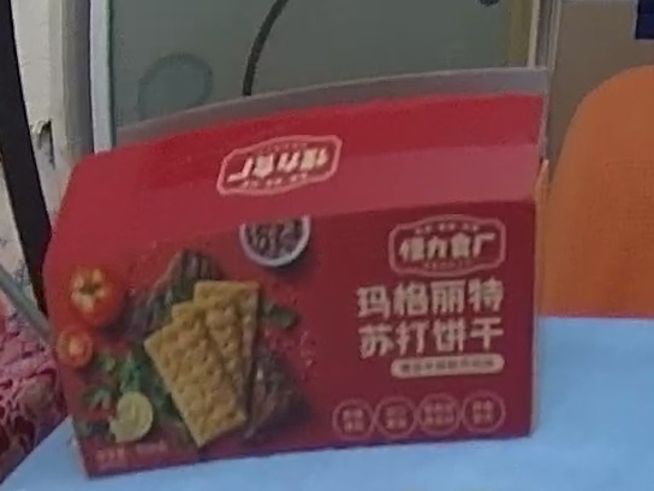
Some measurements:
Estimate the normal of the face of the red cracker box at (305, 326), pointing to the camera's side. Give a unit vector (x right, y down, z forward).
(-0.24, 0.21, -0.95)
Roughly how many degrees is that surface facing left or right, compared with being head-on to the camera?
left by 15 deg
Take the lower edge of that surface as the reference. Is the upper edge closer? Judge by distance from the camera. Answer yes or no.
yes
